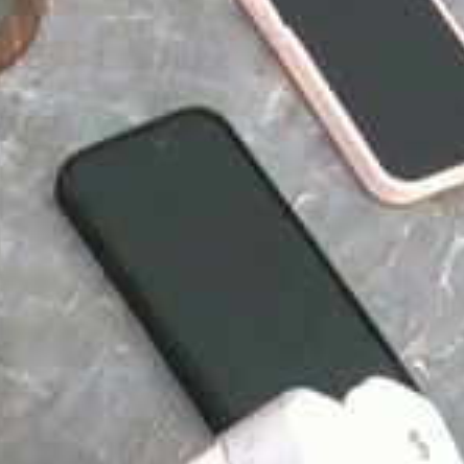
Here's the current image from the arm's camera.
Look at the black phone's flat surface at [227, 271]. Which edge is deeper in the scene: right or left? the right edge
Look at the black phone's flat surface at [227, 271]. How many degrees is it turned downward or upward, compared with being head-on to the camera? 35 degrees upward
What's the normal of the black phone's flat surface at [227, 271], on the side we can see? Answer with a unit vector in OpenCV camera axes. x=0.33, y=-0.56, z=-0.76
